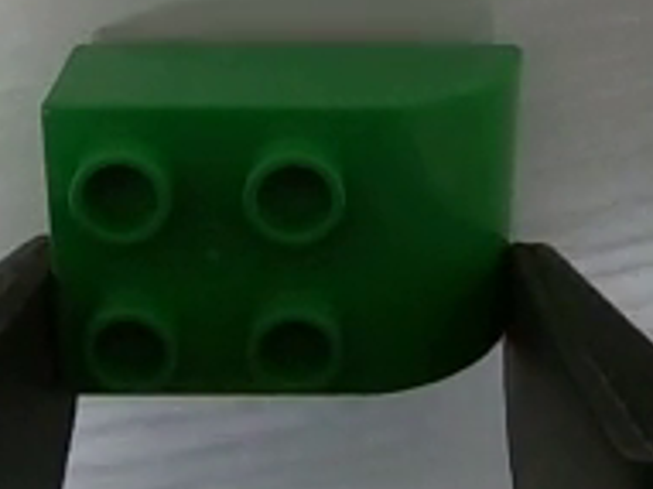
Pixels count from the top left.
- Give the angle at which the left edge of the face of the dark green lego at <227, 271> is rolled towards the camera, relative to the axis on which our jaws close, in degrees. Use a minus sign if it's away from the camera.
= -1
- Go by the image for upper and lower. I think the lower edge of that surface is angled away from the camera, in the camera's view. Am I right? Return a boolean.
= true
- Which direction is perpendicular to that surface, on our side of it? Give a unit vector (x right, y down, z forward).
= [-0.03, 0.41, -0.91]
